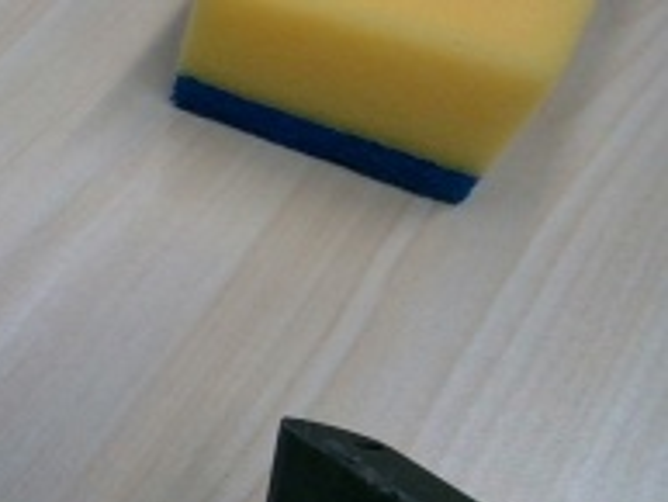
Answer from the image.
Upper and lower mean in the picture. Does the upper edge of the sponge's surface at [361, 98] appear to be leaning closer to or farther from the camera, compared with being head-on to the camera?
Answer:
Closer.
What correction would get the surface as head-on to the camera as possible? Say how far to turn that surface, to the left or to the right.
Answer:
Turn it 19 degrees right.
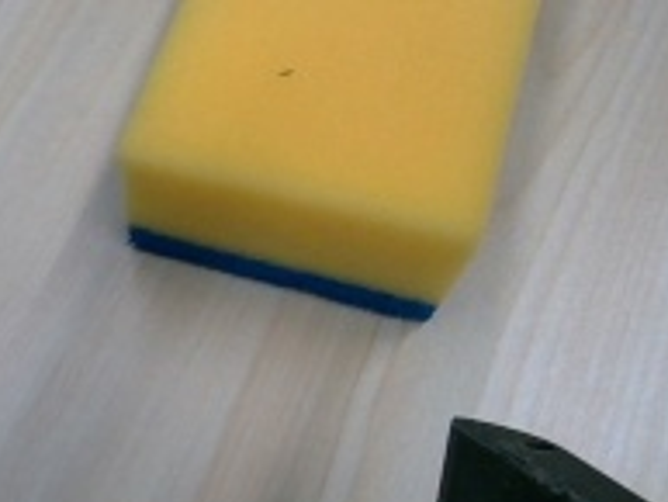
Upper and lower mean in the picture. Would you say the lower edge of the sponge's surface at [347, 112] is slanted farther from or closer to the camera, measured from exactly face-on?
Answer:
Closer.
